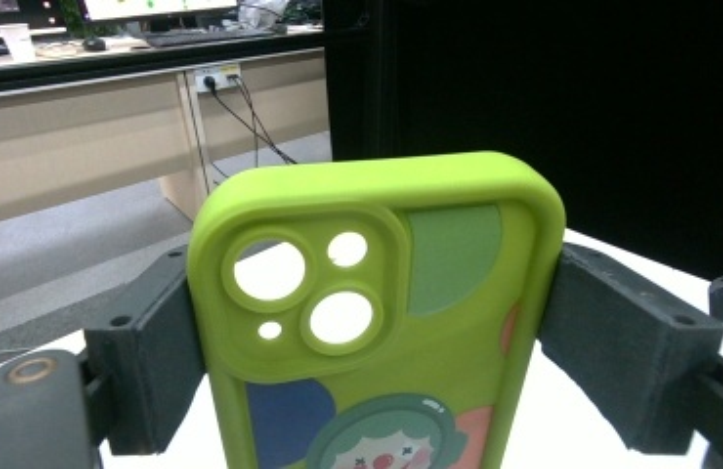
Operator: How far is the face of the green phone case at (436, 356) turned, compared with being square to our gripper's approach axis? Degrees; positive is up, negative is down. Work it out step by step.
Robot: Normal (right, down, forward): (0.22, 0.39, -0.89)
Fingers: (-0.04, -0.30, 0.95)
Result: -6
